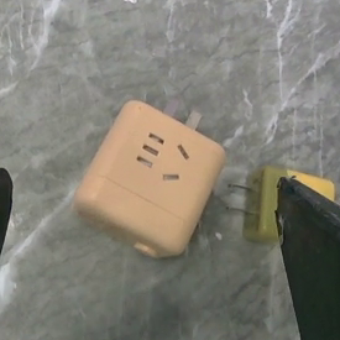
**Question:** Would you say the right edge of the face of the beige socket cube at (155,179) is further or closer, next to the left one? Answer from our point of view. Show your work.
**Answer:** Normal (right, down, forward): (0.23, -0.21, -0.95)
Result: further

